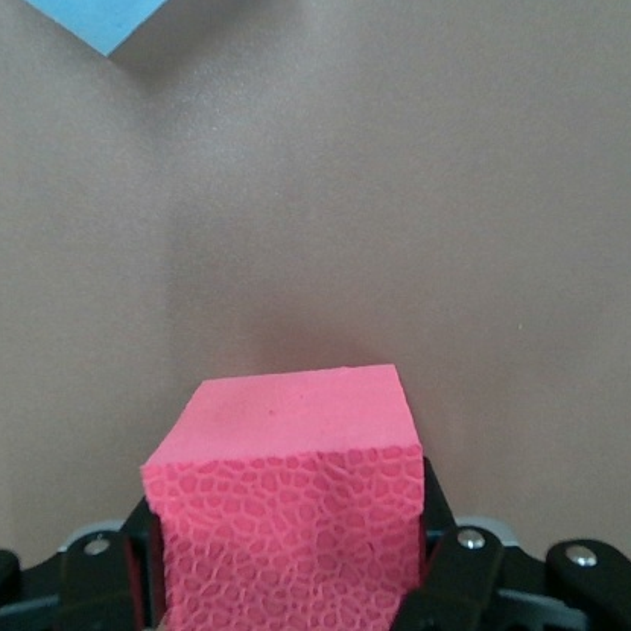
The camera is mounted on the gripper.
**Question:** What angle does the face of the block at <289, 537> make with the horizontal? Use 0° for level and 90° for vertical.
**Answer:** 1°

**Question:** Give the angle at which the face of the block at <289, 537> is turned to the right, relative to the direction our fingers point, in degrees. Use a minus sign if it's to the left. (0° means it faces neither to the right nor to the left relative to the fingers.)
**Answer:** -1

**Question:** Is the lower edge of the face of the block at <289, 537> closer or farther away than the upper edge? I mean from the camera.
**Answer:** farther away

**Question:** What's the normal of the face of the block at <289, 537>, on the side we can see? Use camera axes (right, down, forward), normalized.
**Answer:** x=-0.05, y=0.16, z=-0.99

